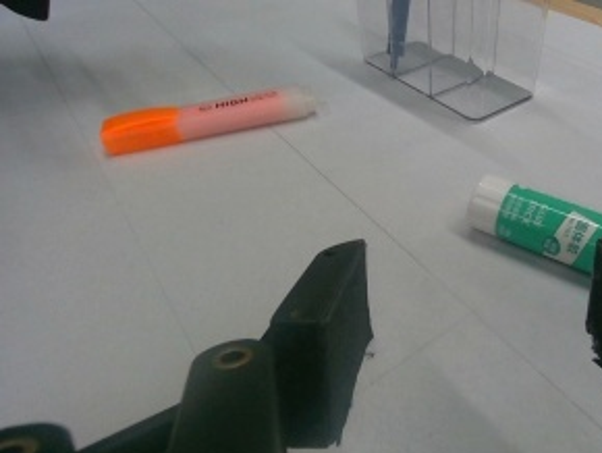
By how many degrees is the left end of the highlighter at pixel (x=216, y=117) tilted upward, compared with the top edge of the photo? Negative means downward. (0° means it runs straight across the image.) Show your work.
Ends: left (x=100, y=138); right (x=316, y=99)
Result: -10

